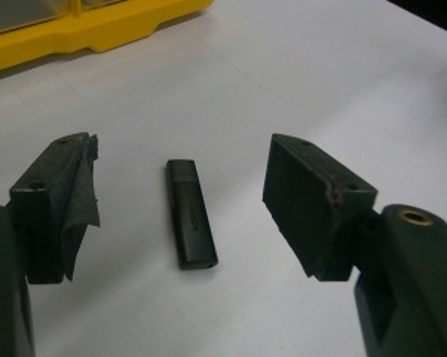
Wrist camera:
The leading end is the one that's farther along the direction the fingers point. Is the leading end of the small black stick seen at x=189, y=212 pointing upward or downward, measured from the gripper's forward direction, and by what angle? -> 38 deg upward
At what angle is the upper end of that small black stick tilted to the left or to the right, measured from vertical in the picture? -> 9 deg to the left
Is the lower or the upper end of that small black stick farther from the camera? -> The upper end
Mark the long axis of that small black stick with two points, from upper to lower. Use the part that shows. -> x=180, y=157 and x=198, y=269
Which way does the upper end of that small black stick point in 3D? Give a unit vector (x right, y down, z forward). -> (-0.20, -0.82, 0.53)
